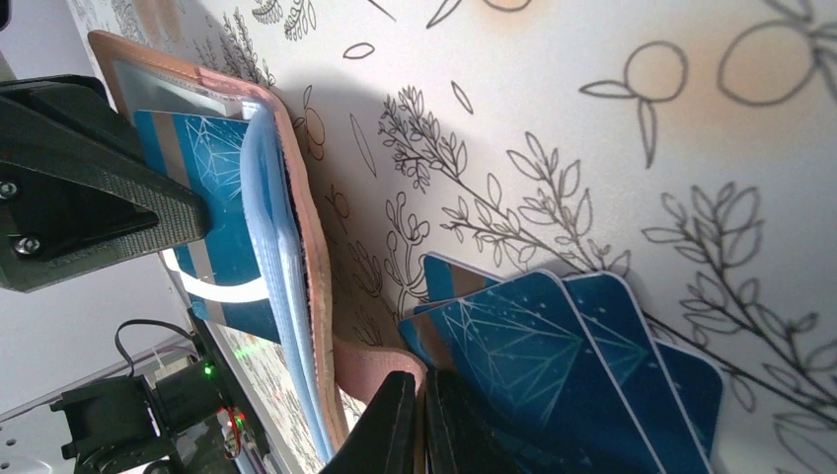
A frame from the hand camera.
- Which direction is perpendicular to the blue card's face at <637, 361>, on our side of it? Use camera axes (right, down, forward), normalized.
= x=-0.76, y=0.35, z=-0.56
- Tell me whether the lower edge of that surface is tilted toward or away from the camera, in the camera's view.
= Away.
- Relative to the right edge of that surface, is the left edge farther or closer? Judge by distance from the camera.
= Farther.
